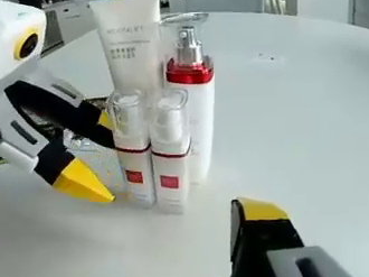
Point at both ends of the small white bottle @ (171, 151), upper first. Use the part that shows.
(166, 89) and (172, 212)

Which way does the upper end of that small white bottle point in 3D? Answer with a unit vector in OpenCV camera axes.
(-0.02, -0.83, -0.56)

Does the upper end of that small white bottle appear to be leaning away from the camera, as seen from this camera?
no

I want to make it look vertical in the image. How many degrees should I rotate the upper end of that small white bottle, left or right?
turn it 3° right

